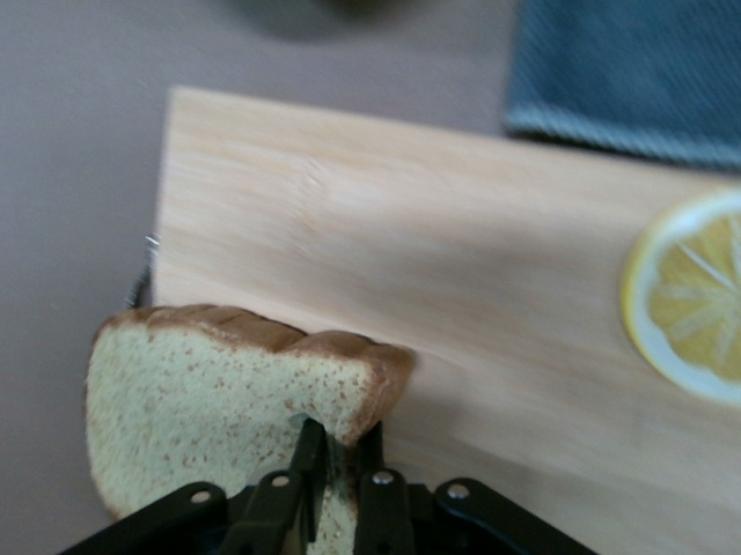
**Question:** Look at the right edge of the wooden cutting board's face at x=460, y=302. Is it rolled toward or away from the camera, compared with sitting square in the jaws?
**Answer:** toward

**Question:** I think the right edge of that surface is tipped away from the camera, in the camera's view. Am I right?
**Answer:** nope

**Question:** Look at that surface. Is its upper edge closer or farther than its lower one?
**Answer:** closer

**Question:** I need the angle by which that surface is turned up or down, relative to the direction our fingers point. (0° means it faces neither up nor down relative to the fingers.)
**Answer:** 0°

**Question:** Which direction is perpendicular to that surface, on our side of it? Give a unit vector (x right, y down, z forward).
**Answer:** (-0.36, 0.12, -0.93)

